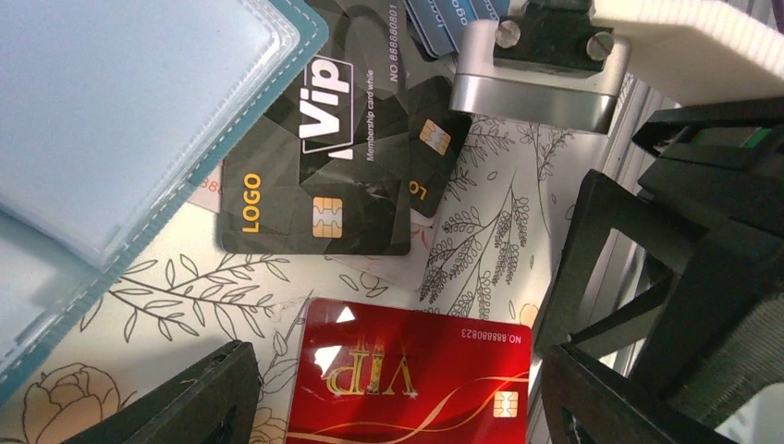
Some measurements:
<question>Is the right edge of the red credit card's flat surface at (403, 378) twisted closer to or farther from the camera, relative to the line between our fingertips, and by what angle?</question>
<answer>31 deg farther</answer>
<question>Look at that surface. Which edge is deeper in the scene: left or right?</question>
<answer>right</answer>
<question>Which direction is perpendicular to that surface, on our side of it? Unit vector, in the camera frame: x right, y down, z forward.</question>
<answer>(0.49, -0.12, -0.86)</answer>
